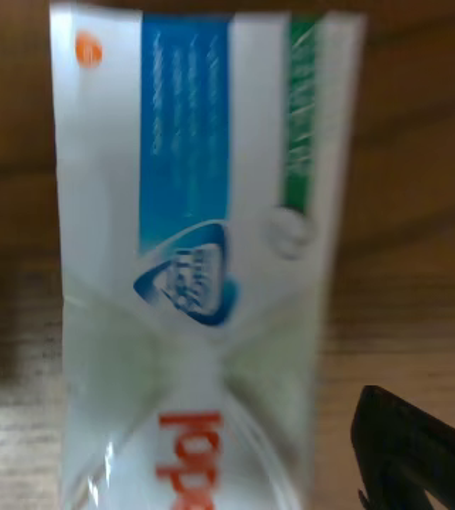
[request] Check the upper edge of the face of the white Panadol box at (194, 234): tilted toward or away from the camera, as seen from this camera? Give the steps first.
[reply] Normal (right, down, forward): (0.23, 0.18, -0.96)
Result: Toward
